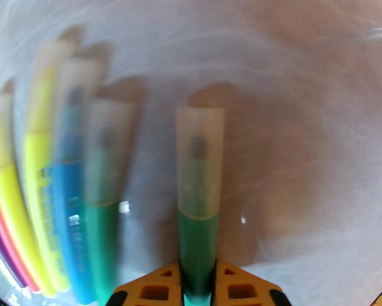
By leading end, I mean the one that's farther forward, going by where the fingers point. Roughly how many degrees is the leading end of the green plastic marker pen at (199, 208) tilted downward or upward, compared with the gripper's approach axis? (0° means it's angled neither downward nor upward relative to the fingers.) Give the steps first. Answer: Ends: upper (200, 107); lower (195, 305)
Axis, lower to upper (right, down, forward): (0.01, -1.00, -0.08)
Fingers: (0.01, -0.41, 0.91)
Result: Upward by 71°
